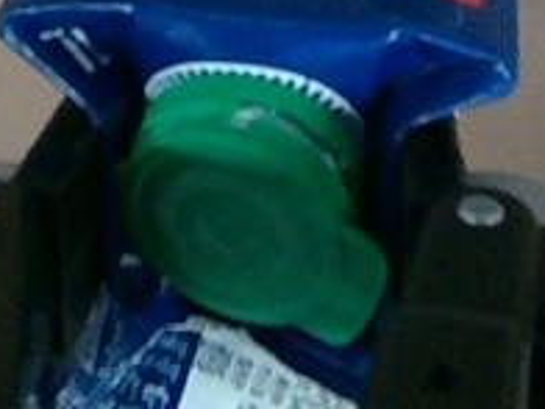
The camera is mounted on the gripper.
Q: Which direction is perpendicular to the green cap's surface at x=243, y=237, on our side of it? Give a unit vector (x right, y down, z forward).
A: [-0.30, 0.65, -0.70]
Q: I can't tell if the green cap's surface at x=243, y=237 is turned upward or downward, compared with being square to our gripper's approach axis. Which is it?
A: down
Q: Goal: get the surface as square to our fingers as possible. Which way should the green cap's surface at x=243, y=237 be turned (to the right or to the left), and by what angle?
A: turn it right by 16°
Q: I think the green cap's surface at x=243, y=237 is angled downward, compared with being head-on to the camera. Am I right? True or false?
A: true
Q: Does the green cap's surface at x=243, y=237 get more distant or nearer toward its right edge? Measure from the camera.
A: nearer
